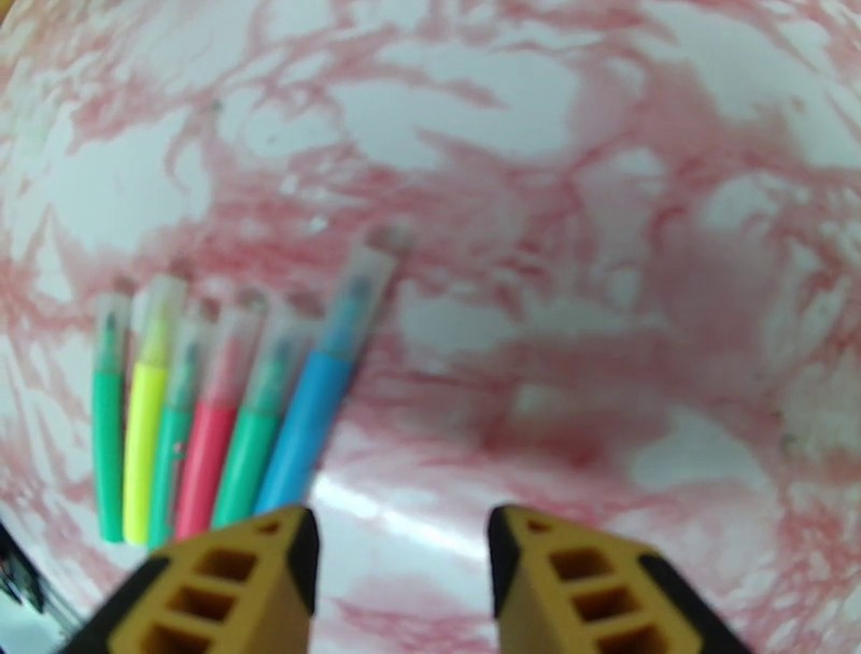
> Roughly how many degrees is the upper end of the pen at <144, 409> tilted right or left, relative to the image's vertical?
8° right
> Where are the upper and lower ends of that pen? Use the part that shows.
<170, 275> and <134, 543>
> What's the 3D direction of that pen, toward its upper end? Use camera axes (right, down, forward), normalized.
[0.30, -0.95, -0.05]
